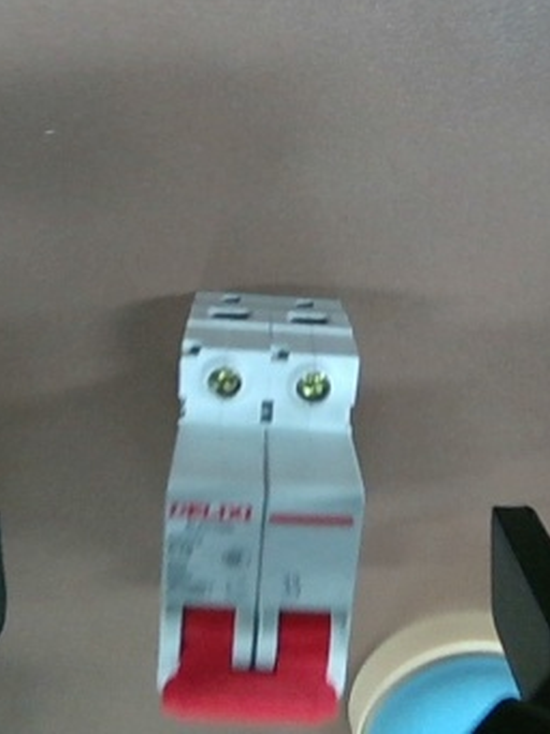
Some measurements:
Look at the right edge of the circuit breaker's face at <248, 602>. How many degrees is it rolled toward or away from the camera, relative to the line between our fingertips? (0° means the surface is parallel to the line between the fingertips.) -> away from the camera by 3 deg
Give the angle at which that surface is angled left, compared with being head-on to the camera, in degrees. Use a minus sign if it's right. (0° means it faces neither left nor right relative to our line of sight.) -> -1
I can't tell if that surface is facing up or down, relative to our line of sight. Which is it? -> down
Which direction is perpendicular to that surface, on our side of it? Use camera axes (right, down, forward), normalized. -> (0.04, 0.21, -0.98)
